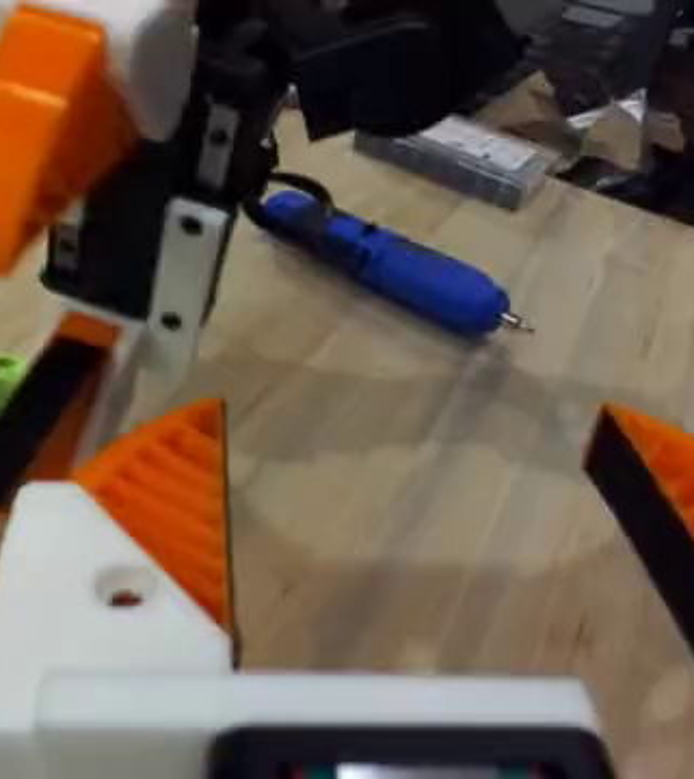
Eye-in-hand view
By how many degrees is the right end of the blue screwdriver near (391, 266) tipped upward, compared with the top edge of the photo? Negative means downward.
-26
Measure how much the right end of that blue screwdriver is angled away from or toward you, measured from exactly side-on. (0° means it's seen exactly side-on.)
Toward by 23 degrees.
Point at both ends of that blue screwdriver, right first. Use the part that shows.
(531, 333) and (257, 201)
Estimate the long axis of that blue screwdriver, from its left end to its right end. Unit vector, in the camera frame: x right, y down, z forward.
(0.80, 0.48, -0.35)
